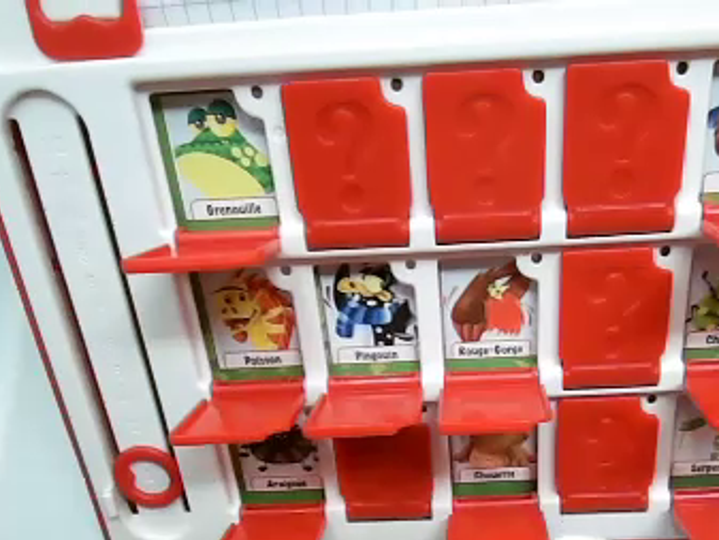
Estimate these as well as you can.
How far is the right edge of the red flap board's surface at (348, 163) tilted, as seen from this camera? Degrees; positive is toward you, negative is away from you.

9

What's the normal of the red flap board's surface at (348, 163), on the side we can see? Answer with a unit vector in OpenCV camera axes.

x=-0.14, y=0.17, z=-0.97

